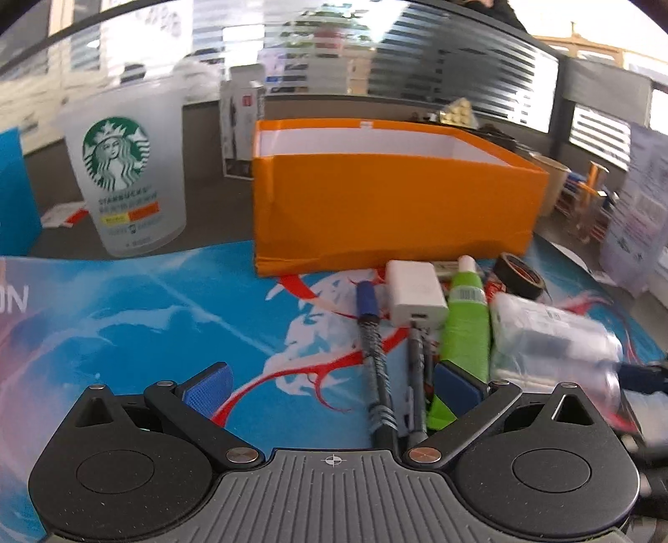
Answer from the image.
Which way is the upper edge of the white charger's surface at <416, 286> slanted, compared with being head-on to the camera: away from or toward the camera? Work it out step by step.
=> Normal (right, down, forward): (0.07, -0.79, -0.61)
Result: away
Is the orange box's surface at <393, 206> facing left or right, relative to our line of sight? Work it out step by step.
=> Normal (right, down, forward): (0.20, 0.55, -0.81)
Result: right
